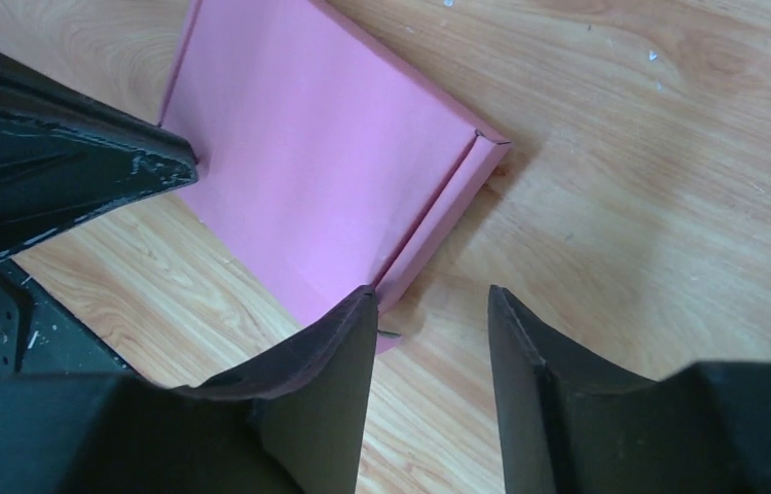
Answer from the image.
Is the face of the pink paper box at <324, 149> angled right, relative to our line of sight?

no

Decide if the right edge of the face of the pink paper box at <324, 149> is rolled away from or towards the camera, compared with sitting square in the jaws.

towards

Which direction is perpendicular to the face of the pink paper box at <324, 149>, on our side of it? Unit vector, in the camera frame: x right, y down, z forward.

[-0.50, 0.19, -0.84]

